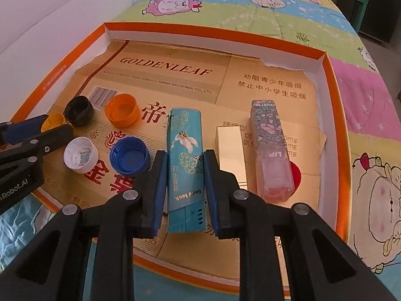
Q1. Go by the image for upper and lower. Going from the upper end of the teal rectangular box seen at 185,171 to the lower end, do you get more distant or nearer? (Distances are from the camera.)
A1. nearer

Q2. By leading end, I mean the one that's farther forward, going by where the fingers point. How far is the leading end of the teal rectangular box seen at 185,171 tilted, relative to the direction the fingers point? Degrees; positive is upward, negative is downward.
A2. 42

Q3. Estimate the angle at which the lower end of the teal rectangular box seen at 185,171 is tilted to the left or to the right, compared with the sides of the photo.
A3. 1° right

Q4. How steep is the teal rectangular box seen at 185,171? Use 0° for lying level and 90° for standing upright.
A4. 9°

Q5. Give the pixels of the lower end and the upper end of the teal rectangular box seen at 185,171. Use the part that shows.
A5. 185,233 and 184,108

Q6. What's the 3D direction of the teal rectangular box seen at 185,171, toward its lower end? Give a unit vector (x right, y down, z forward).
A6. x=0.04, y=0.94, z=-0.33

